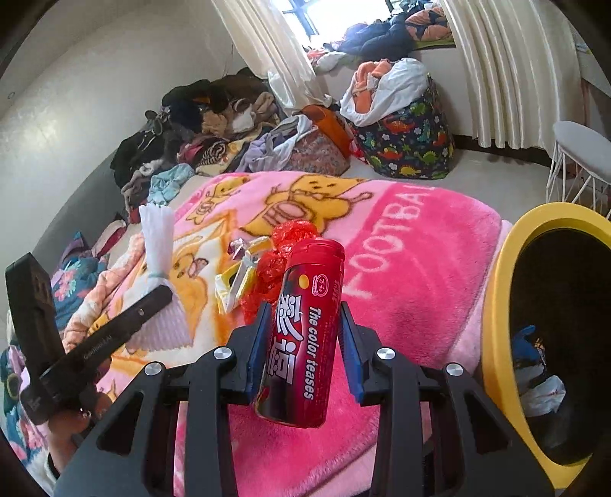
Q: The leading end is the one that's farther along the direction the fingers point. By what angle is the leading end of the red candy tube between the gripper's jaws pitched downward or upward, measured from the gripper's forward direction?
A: upward by 48°
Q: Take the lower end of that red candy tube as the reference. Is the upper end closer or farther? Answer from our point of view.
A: farther
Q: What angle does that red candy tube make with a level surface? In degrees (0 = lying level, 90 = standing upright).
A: 15°
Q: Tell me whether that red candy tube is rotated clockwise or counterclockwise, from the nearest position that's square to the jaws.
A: clockwise
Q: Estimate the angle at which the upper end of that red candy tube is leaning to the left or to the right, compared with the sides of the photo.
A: to the right by 10°
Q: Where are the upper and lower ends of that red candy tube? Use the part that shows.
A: <320, 237> and <288, 426>
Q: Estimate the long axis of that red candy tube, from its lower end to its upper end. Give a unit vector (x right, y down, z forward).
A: [0.16, -0.88, 0.46]
